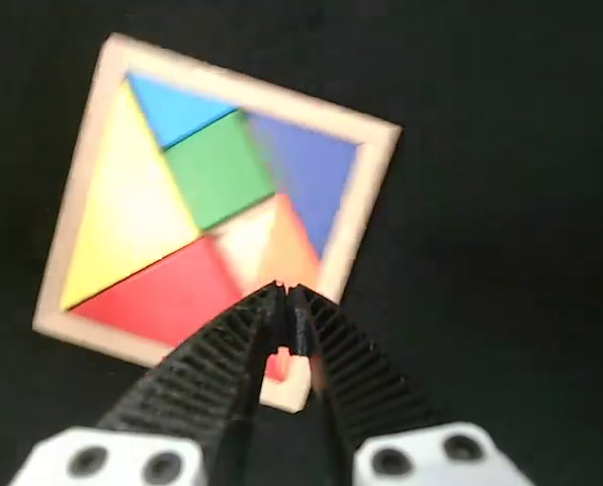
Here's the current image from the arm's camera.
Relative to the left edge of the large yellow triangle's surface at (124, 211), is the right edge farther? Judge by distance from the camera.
No.
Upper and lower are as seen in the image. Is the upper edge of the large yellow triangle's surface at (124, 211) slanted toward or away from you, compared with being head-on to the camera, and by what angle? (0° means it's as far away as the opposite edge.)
Toward me by 5°.
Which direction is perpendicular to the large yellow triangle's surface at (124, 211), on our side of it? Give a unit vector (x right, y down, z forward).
[-0.12, 0.14, -0.98]
